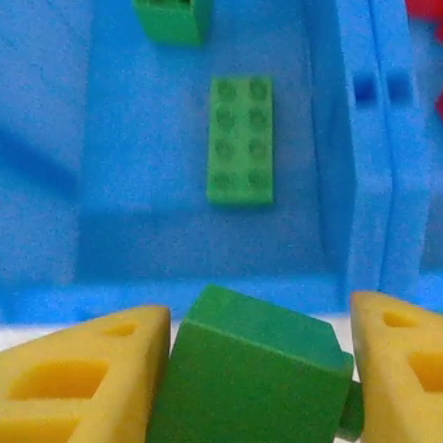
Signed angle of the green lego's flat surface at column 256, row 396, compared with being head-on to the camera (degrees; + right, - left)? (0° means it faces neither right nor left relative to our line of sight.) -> -3
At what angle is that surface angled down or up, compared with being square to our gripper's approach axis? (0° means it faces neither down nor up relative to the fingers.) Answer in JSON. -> {"direction": "up", "degrees": 21}
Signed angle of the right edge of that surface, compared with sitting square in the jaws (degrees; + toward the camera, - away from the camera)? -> 3
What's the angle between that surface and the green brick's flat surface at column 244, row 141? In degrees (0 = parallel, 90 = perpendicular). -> 23°.
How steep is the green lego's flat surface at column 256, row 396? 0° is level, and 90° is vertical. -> 24°.
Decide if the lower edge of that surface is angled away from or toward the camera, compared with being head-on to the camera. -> Away.
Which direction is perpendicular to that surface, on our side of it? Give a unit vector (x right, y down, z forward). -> [-0.10, 0.25, -0.96]
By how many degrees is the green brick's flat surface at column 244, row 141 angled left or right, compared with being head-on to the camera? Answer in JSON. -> {"direction": "left", "degrees": 5}
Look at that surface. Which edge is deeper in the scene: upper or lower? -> Upper.
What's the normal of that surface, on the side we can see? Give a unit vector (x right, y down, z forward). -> [-0.13, -0.15, -0.98]
